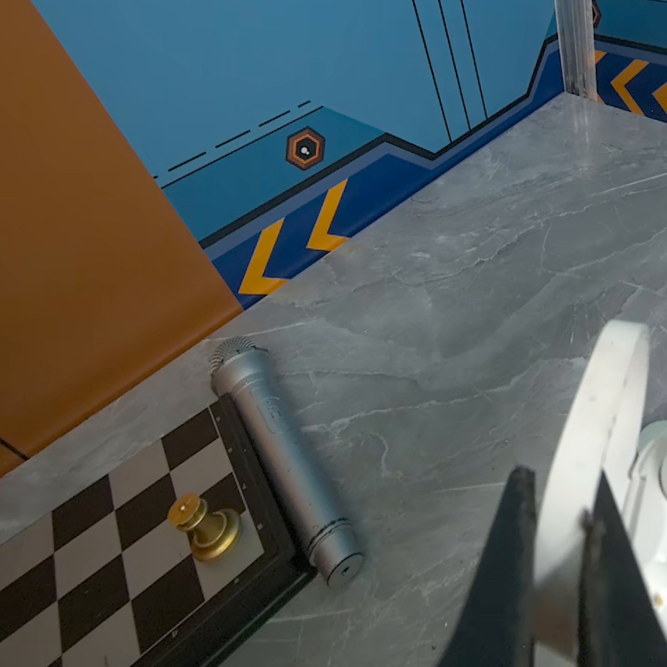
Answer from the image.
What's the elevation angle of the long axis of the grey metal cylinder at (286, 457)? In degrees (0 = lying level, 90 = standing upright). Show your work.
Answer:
Ends: lower (349, 580); upper (226, 340)
Axis, upper to lower (right, down, forward): [0.43, 0.58, -0.69]
Up: [-0.38, -0.64, -0.67]
Result: 4°.
